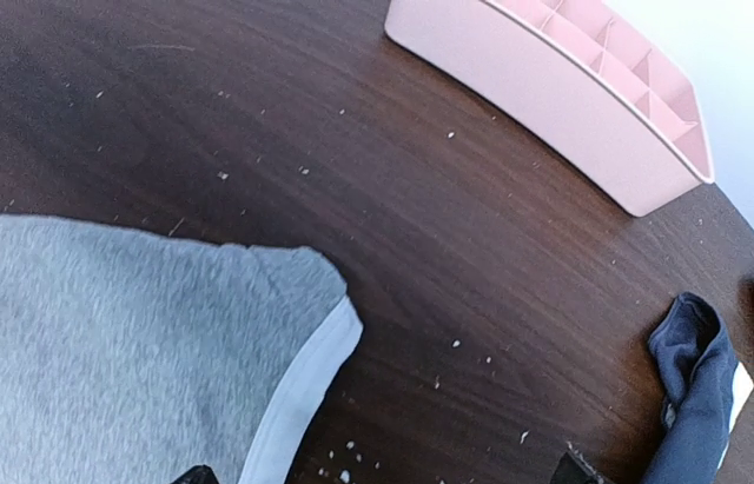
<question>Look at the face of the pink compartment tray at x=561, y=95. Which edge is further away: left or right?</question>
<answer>left</answer>
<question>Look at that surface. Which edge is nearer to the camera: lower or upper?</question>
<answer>upper</answer>
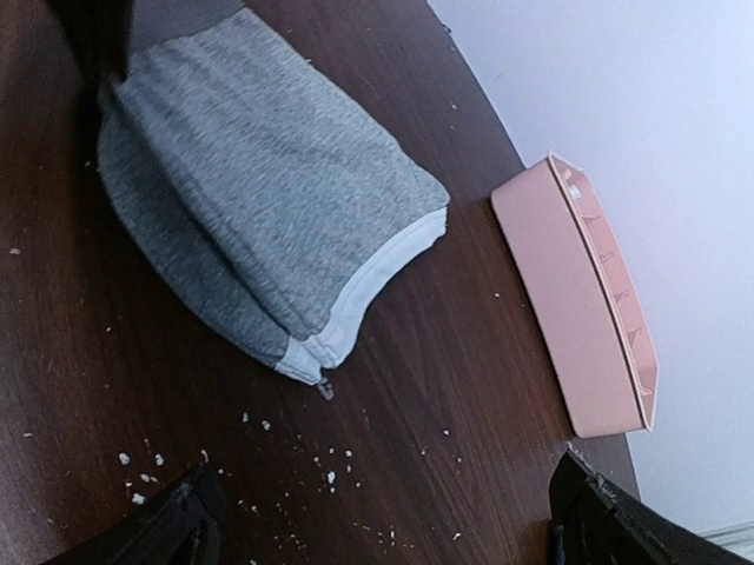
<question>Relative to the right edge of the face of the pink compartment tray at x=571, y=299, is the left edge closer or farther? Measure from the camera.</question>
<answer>farther</answer>
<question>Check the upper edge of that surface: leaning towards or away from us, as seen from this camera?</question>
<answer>towards</answer>
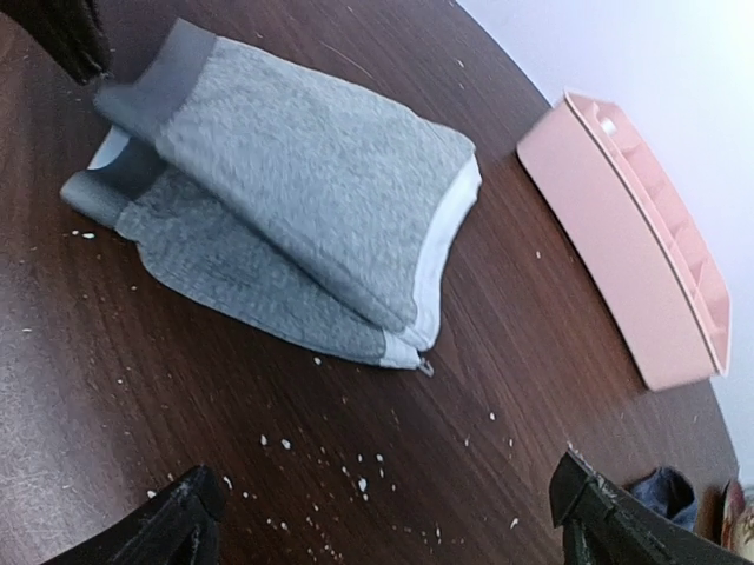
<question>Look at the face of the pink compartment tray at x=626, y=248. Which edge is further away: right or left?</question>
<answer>left</answer>
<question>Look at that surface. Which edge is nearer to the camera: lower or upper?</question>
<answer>upper</answer>
